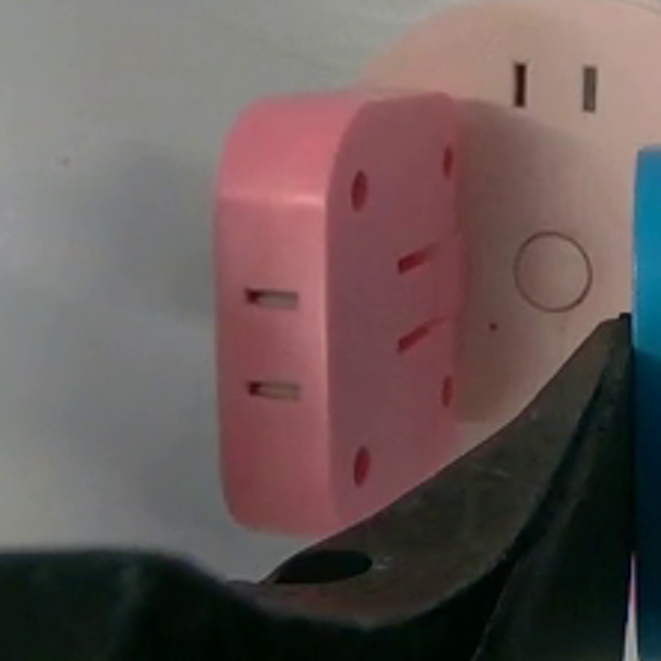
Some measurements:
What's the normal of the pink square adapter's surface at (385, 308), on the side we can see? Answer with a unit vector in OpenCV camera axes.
(0.90, 0.07, -0.43)
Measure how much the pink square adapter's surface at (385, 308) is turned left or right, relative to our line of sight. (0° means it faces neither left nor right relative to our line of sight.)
Right by 67 degrees
